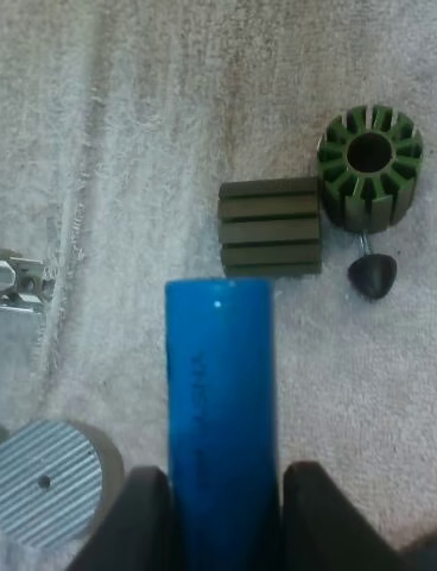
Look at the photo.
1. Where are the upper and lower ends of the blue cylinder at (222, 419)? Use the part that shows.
(216, 279) and (228, 570)
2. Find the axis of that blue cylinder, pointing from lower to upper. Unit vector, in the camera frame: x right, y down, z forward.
(-0.04, -1.00, 0.07)
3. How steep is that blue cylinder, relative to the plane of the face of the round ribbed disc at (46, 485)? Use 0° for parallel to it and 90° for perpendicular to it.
10 deg
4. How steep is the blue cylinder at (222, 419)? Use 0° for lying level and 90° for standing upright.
10 deg
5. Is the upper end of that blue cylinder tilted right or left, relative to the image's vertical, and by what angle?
left by 2 deg
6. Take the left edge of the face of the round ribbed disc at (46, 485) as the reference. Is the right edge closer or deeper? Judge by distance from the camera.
closer
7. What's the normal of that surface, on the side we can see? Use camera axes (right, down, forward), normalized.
(-0.17, -0.23, -0.96)
